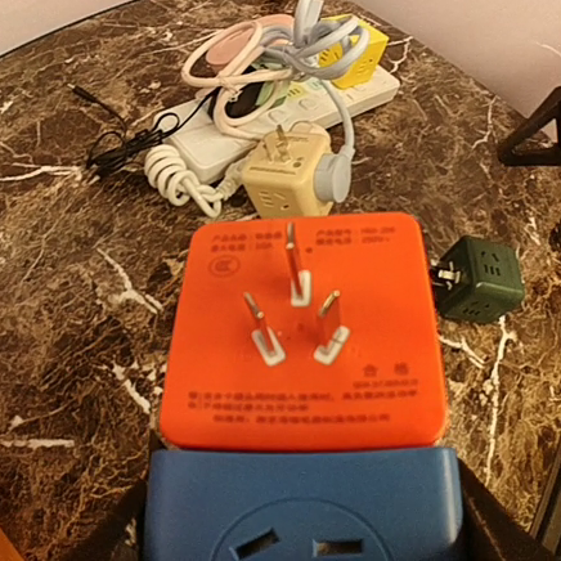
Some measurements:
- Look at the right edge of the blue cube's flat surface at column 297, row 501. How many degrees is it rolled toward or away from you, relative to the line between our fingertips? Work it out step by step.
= Normal (right, down, forward): x=-0.11, y=-0.56, z=-0.82
Line between the fingertips: x=1.00, y=-0.02, z=-0.06
Result: toward by 3°
